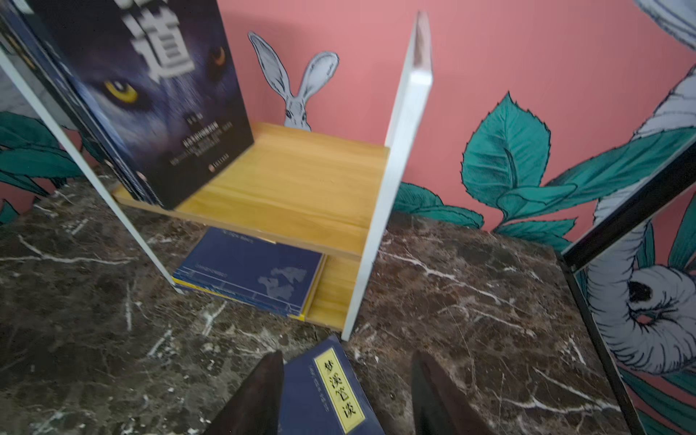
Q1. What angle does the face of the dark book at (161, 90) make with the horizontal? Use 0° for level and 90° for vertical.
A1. 83°

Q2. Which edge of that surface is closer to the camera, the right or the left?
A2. the left edge

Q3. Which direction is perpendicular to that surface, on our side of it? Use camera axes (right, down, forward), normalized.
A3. (0.91, 0.26, -0.33)

